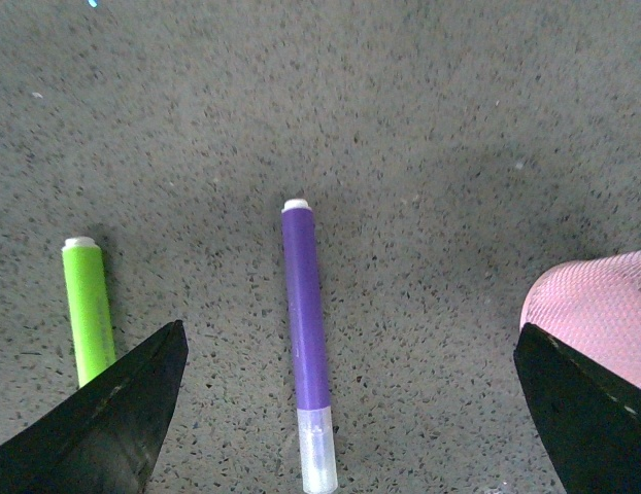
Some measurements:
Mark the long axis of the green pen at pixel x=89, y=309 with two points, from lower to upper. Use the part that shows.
x=99, y=382 and x=80, y=237
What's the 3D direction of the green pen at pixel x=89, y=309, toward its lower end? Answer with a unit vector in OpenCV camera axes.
(0.22, 0.96, -0.17)
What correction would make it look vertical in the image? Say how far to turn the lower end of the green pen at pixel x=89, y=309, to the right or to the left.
Turn it left by 8 degrees
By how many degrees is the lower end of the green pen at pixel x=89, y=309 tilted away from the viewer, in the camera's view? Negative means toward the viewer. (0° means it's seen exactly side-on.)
-8
